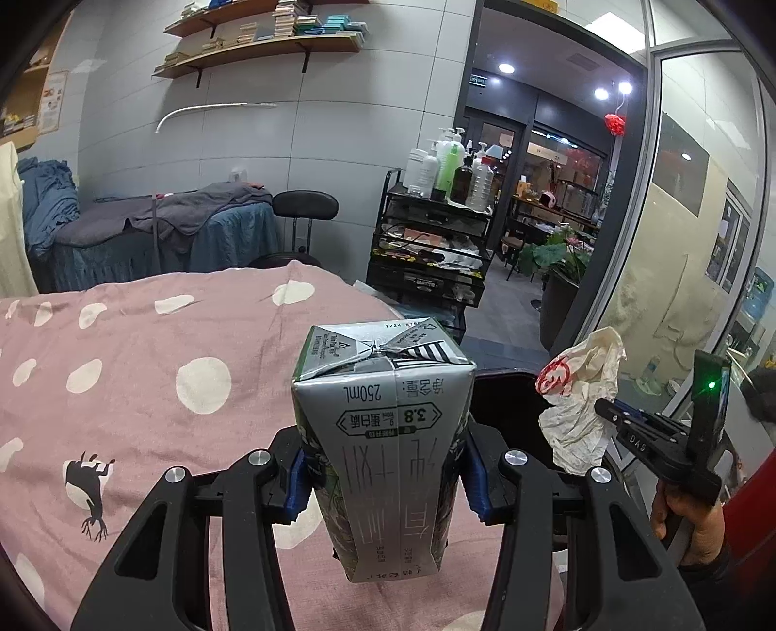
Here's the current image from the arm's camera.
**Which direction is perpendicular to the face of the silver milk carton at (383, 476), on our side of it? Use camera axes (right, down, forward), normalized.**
x=0.11, y=0.23, z=-0.97

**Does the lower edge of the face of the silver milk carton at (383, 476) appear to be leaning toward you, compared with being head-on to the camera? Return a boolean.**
False

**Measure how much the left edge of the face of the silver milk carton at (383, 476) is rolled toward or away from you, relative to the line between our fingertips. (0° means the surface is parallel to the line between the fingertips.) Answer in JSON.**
{"direction": "toward", "degrees": 6}

